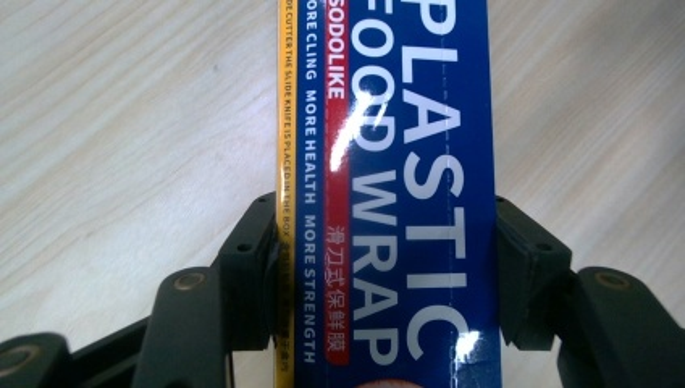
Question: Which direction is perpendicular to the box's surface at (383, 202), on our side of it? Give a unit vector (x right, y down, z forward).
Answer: [0.03, -0.11, -0.99]

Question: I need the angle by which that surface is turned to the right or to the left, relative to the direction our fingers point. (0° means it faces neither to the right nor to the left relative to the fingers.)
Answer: to the right by 2°

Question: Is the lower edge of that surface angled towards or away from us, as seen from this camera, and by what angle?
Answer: towards us by 5°

